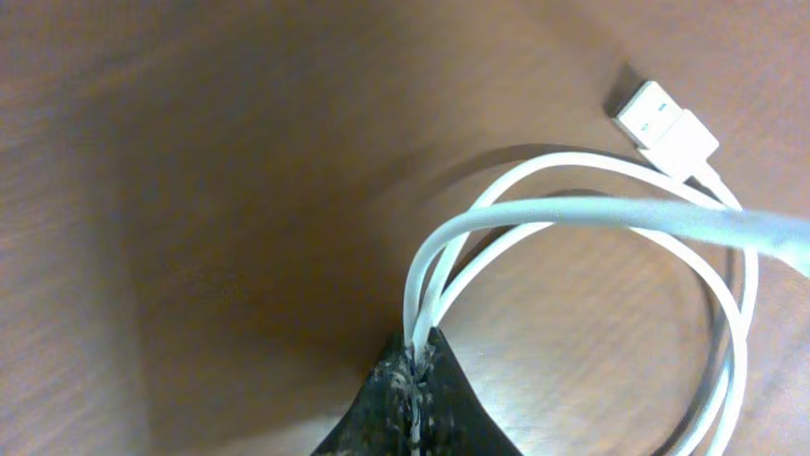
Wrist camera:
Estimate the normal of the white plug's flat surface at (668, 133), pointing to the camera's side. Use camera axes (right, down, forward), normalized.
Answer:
(0.25, 0.11, -0.96)
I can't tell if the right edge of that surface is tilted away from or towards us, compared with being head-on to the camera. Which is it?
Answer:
away
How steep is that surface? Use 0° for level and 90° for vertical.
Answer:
1 degree
